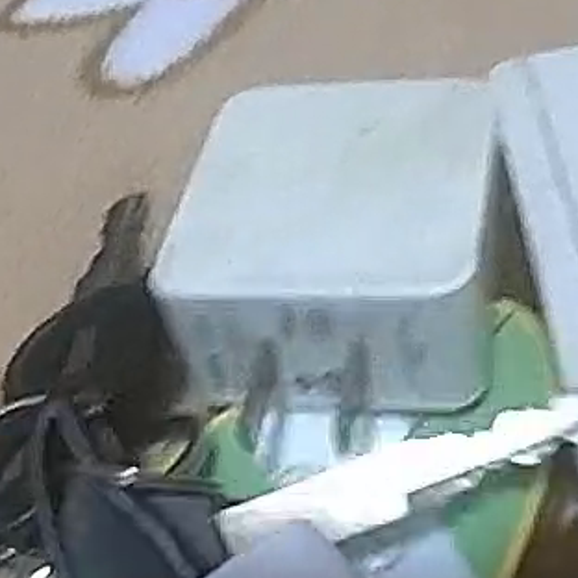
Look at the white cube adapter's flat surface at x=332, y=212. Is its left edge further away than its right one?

Yes.

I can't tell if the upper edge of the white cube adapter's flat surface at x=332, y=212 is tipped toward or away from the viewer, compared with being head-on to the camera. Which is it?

Away from the viewer.

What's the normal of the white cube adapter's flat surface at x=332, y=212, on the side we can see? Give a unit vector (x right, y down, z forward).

[-0.18, -0.70, -0.70]

